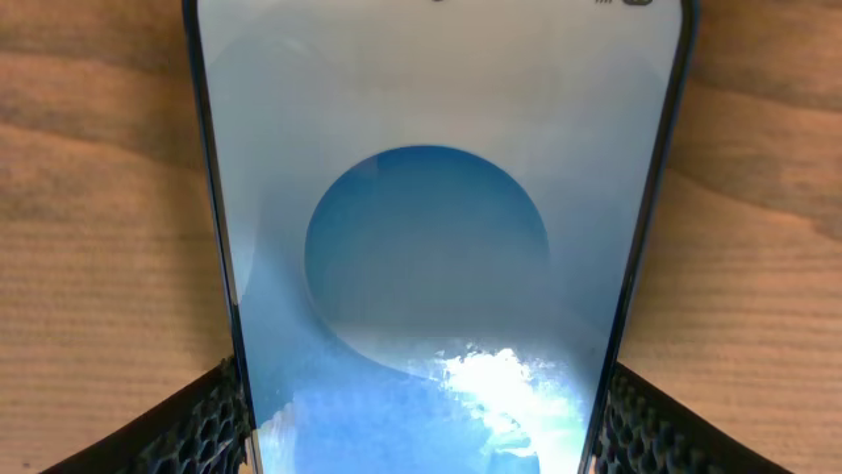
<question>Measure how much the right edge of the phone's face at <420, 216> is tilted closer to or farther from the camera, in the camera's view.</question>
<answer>2° closer</answer>
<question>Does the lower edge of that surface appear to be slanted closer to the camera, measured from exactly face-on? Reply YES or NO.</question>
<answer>NO</answer>
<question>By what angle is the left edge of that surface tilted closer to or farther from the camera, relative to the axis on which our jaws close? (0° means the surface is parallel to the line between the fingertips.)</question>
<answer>1° farther</answer>
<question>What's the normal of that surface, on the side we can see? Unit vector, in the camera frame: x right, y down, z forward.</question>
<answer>[-0.03, 0.35, -0.94]</answer>
